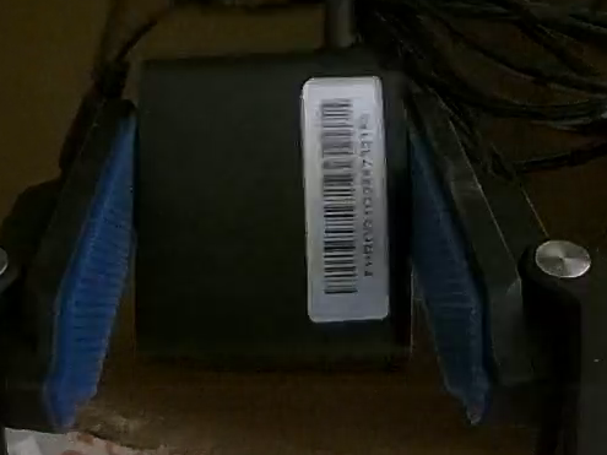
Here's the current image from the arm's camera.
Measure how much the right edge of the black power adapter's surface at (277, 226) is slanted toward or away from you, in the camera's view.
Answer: Toward by 4 deg.
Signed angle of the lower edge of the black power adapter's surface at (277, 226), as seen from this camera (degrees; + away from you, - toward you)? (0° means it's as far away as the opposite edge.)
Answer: 1
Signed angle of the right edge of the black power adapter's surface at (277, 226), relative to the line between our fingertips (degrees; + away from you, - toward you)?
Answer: -5
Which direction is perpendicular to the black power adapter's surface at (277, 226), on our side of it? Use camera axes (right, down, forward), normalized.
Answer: x=-0.04, y=0.02, z=-1.00
